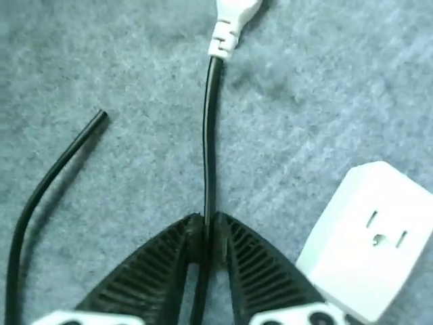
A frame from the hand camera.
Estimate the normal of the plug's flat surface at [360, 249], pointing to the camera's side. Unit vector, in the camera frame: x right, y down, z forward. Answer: (-0.03, -0.12, -0.99)
